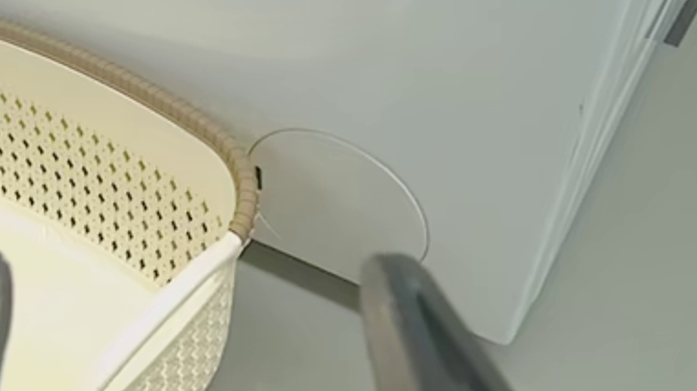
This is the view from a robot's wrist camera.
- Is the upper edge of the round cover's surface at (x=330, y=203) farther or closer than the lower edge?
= closer
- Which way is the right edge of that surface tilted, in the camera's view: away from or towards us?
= towards us
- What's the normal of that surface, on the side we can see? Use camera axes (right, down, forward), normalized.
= (-0.41, 0.65, -0.64)
